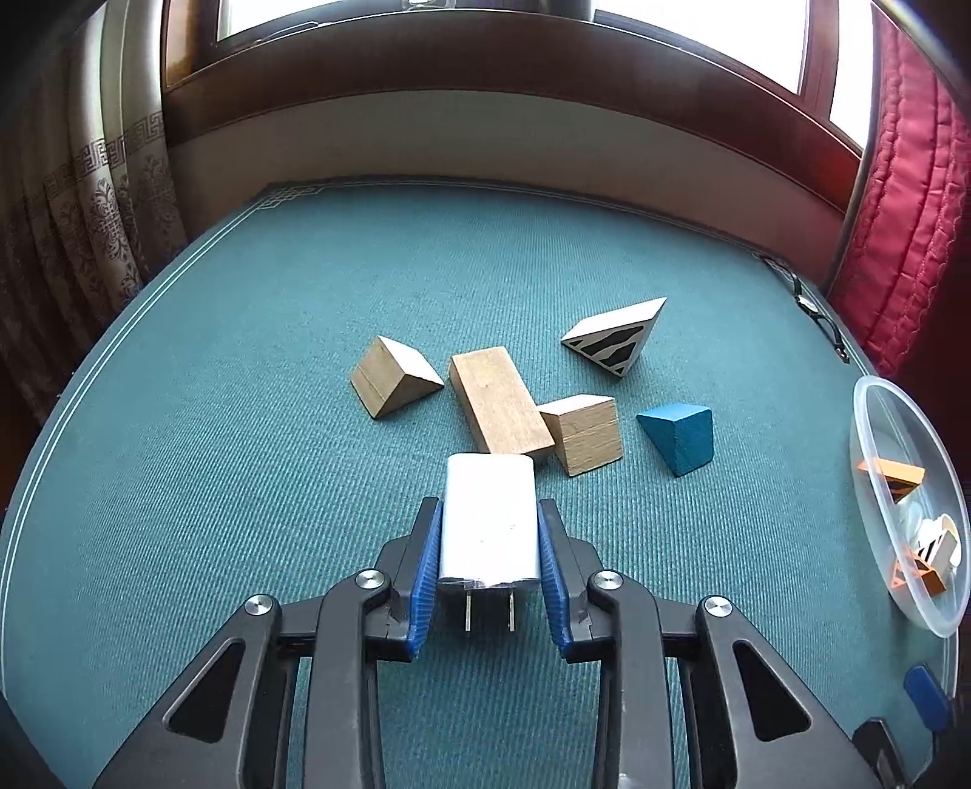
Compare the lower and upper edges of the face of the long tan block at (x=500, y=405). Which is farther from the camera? the upper edge
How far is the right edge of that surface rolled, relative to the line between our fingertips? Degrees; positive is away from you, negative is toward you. 4
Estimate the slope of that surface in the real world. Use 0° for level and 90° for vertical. 1°
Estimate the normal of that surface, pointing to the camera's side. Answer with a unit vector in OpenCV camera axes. [0.08, -0.64, -0.76]
